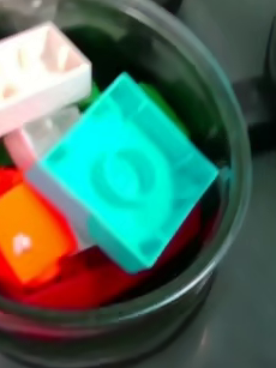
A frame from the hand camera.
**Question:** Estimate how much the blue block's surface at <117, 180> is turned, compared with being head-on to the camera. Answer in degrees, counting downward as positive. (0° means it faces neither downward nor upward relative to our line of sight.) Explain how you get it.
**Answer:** Normal (right, down, forward): (0.50, -0.35, -0.79)
Result: -24

